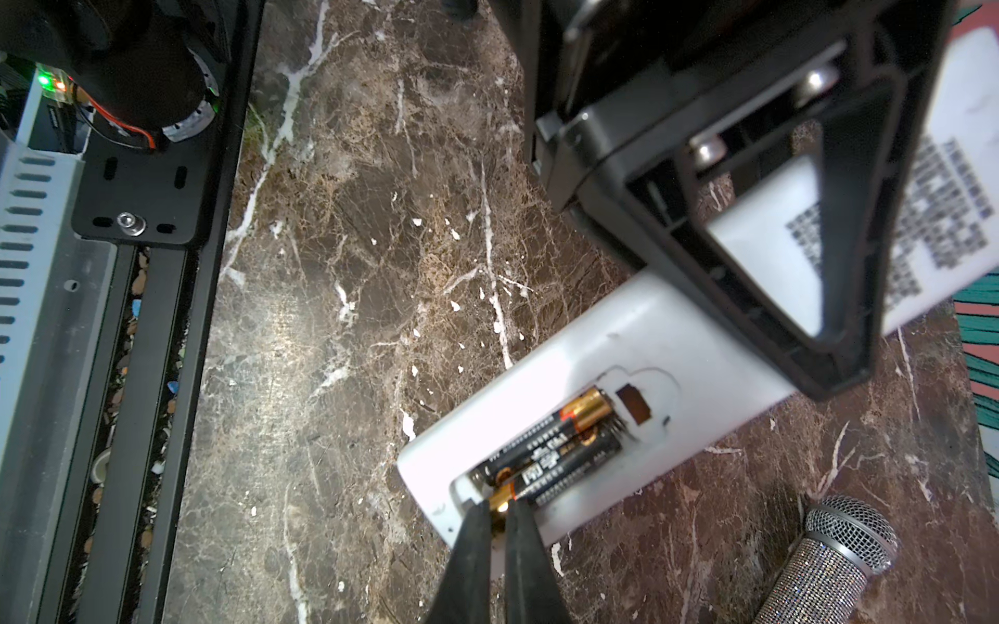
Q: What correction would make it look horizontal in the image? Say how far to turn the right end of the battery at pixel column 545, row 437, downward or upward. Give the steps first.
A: Ends: right column 606, row 396; left column 483, row 477
Result: Turn it 33° downward
